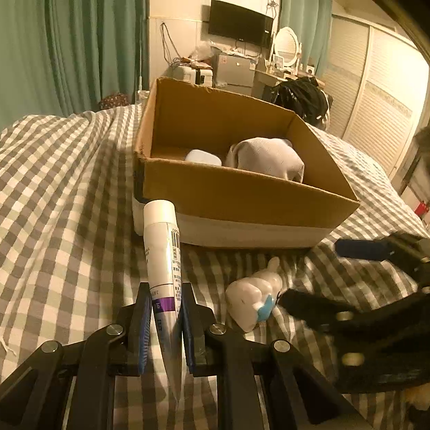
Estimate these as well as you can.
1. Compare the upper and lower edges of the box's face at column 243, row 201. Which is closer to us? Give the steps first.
Normal (right, down, forward): [0.16, 0.75, -0.64]
Result: Upper
